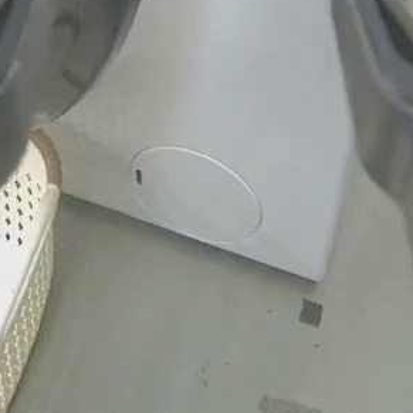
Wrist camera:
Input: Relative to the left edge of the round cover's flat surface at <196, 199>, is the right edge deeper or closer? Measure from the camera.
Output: closer
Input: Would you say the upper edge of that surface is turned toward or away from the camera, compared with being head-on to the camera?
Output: toward the camera
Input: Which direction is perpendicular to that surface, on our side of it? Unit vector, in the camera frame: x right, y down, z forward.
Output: (-0.33, 0.77, -0.55)
